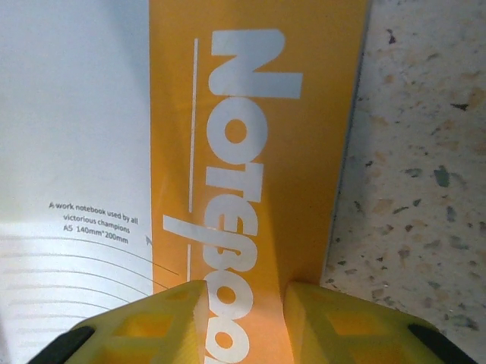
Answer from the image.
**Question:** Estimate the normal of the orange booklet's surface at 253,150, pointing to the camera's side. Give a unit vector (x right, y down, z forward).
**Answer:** x=-0.38, y=0.22, z=-0.90

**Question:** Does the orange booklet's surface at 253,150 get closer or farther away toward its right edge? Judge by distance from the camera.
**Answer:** closer

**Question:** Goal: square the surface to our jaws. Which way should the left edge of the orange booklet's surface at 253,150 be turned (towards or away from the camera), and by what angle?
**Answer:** turn it towards the camera by 22°

